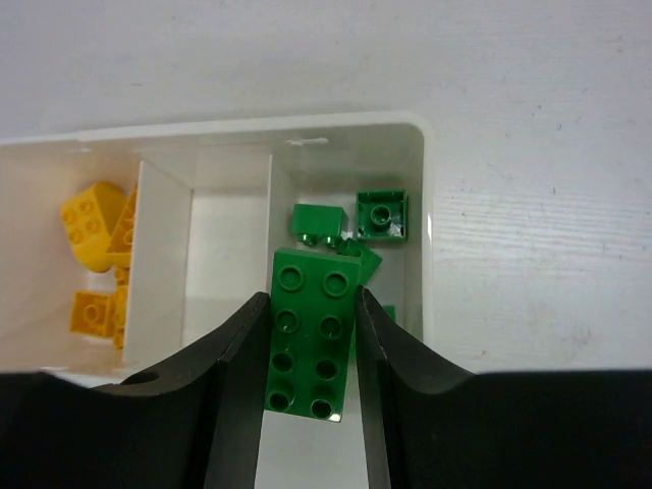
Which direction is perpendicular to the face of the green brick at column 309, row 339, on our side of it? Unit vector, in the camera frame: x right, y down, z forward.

[-0.04, 0.10, -0.99]

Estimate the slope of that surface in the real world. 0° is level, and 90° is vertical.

16°.

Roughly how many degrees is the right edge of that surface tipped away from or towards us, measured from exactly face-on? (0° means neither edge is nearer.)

5° towards us.

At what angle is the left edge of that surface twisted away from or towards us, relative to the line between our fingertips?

1° away from us.

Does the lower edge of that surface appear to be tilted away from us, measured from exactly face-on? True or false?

True.

